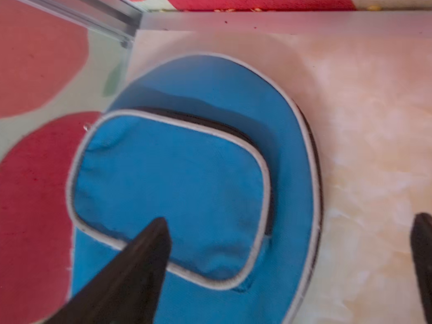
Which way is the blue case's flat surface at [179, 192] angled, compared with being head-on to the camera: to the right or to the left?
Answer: Left.
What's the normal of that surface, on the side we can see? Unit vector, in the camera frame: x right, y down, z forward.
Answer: (-0.48, 0.01, -0.88)
